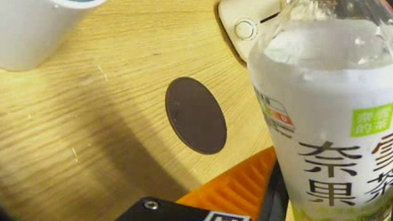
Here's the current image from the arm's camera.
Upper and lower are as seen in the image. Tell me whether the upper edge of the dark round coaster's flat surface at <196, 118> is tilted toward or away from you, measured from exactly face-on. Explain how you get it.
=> Normal (right, down, forward): x=0.68, y=-0.34, z=-0.65
Result: away
